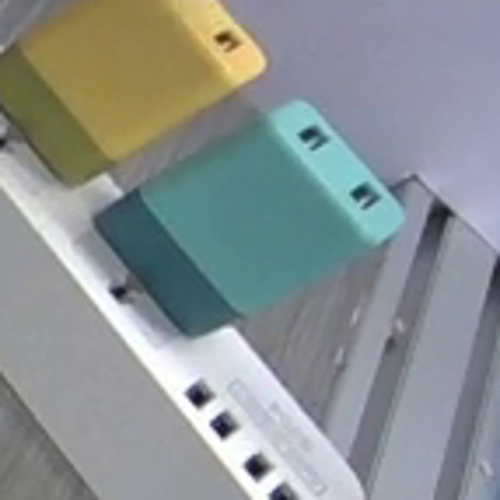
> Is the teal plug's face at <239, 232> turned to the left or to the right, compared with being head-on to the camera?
left
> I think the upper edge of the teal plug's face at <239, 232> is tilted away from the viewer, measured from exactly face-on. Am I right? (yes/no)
no
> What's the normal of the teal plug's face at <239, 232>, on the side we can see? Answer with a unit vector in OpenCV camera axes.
[-0.26, 0.28, -0.92]
